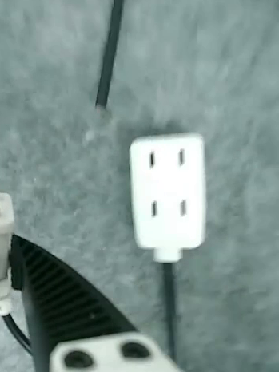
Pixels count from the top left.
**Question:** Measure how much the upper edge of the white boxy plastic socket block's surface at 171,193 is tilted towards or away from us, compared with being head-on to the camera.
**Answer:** Towards us by 6°

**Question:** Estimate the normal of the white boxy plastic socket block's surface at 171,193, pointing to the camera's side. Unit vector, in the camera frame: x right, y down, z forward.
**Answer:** x=0.03, y=0.09, z=-1.00

